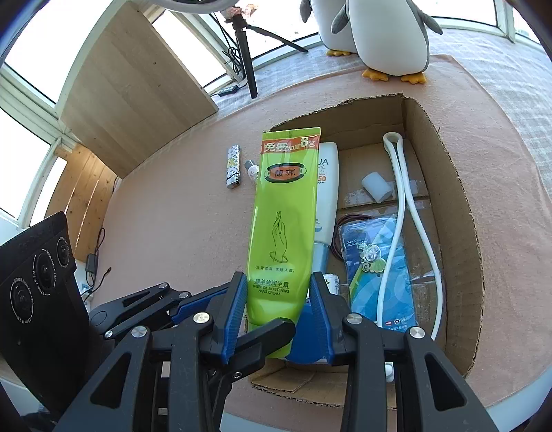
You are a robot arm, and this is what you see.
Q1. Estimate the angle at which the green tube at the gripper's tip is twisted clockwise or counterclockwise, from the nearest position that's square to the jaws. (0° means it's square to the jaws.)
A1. 6° clockwise

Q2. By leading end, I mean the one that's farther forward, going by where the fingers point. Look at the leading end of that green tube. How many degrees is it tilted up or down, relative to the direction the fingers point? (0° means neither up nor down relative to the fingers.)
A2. 59° up

